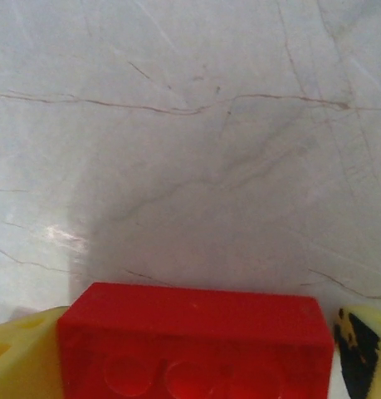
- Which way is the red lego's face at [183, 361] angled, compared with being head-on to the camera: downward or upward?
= Down.
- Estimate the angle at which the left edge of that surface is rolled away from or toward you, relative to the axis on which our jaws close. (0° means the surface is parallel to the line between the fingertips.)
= Away by 7 deg.
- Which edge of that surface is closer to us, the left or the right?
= Right.
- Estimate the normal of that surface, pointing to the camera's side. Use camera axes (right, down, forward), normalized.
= x=-0.17, y=0.15, z=-0.97
